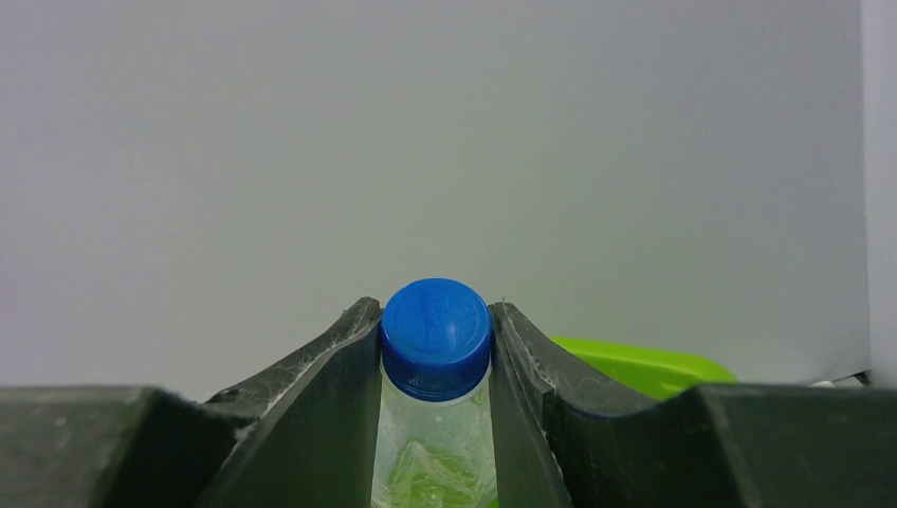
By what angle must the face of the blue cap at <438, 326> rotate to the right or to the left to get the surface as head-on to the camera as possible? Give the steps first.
Normal (right, down, forward): [-0.01, -0.66, -0.76]
Result: Turn it right by 2 deg.
